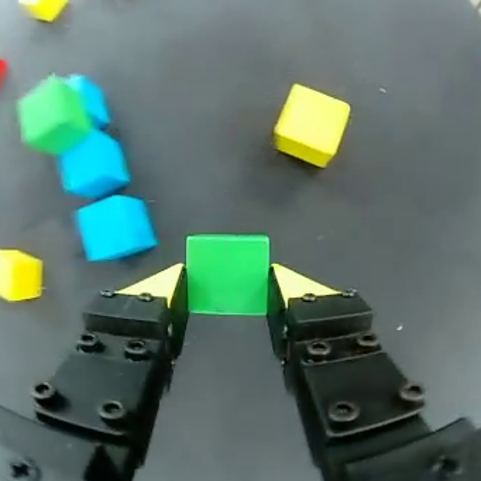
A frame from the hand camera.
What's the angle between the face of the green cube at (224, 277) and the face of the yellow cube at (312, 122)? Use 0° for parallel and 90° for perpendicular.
5 deg.
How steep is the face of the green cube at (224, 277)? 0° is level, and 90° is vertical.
5 deg.
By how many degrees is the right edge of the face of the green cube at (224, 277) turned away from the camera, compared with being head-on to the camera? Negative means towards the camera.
-5
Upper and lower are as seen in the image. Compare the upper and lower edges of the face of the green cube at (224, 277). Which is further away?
The lower edge.
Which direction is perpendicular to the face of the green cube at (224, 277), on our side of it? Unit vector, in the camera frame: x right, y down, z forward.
(-0.03, 0.07, -1.00)
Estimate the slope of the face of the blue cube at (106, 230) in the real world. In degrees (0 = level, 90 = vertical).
1 deg.
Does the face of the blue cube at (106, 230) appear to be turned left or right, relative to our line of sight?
Left.
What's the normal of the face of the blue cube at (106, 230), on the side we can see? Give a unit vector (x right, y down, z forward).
(-0.11, 0.03, -0.99)
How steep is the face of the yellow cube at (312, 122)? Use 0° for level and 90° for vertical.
1 deg.
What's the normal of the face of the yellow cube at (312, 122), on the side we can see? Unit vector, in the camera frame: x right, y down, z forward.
(-0.12, 0.05, -0.99)
